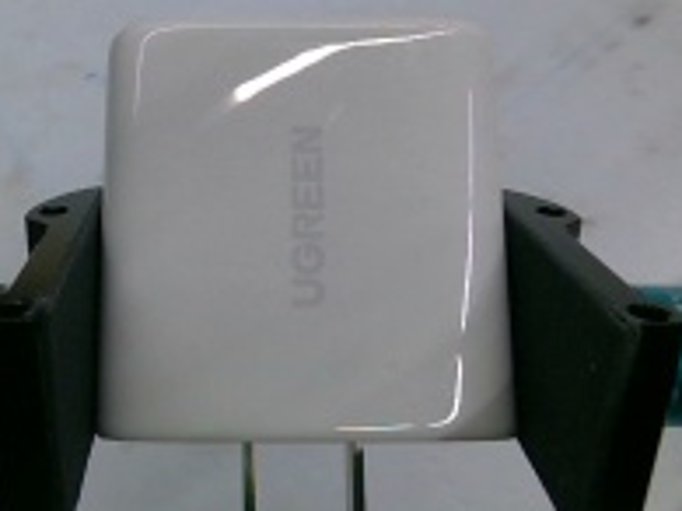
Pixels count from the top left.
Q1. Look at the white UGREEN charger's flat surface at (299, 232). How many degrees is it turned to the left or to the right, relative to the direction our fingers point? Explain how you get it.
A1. Normal (right, down, forward): [0.12, -0.15, -0.98]
Fingers: [-0.14, -0.32, 0.94]
Result: Left by 2°.

